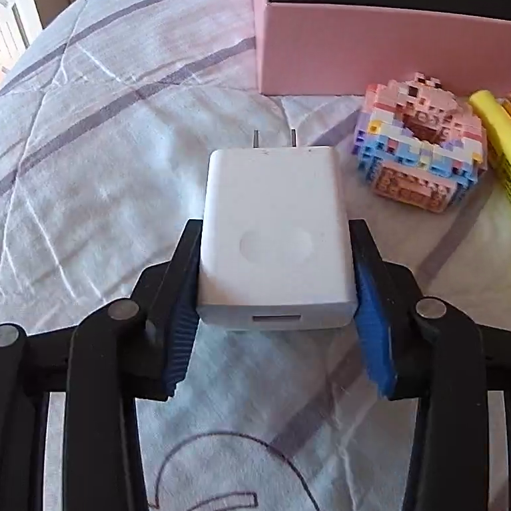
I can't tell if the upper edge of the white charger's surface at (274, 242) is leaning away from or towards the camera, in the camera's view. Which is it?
Away.
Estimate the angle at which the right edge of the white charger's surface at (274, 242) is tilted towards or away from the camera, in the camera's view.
2° towards.
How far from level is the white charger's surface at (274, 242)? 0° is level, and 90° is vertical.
6°.
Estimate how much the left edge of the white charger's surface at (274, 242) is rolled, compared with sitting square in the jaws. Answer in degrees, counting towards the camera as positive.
-3
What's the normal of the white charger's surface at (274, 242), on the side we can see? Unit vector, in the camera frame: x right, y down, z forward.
x=-0.07, y=-0.42, z=-0.90
